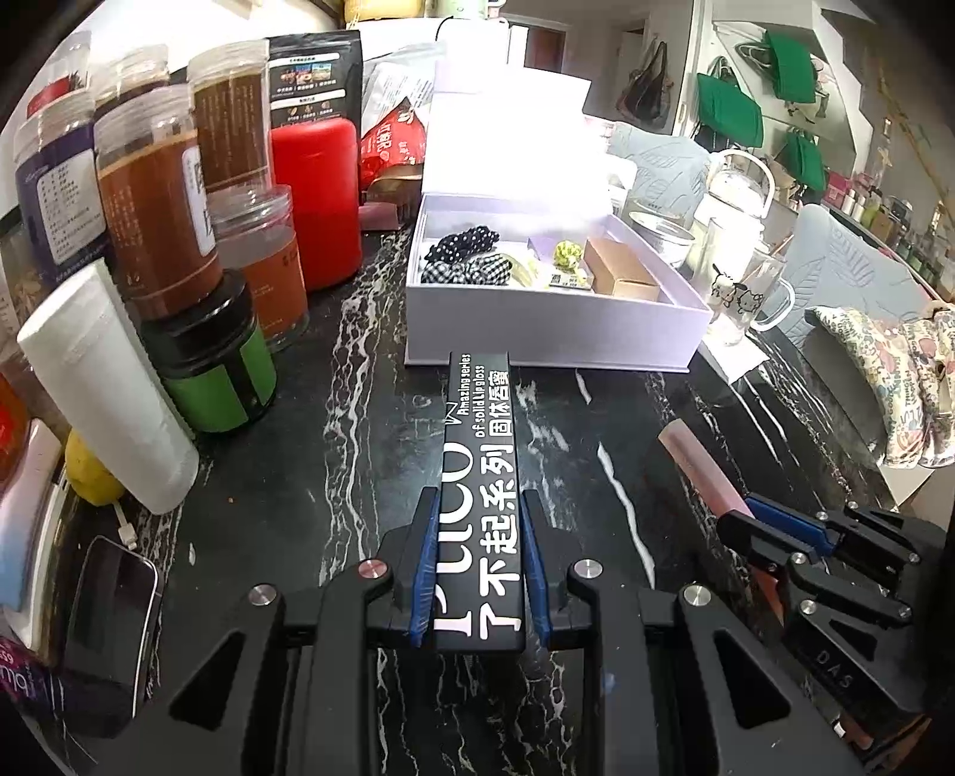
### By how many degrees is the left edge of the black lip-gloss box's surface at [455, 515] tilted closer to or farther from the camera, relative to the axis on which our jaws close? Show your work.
Normal (right, down, forward): [0.01, -0.67, -0.74]
Line between the fingertips: [1.00, 0.01, 0.02]
Result: 0°

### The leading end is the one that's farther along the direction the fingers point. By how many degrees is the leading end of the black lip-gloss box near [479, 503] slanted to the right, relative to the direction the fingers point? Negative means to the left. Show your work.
Ends: upper [479, 353]; lower [478, 652]
Axis, lower to upper (right, down, forward): [0.00, -0.74, 0.67]
Fingers: [-0.02, -0.22, 0.97]
Result: 1

